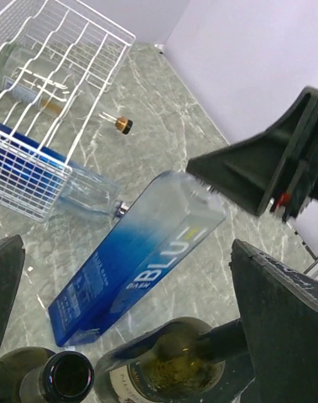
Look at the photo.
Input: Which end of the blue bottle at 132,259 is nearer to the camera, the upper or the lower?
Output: The upper end.
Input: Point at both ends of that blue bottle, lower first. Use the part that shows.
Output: 56,342 and 203,181
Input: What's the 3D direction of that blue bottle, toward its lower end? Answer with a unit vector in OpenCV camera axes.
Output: x=-0.57, y=0.67, z=0.48
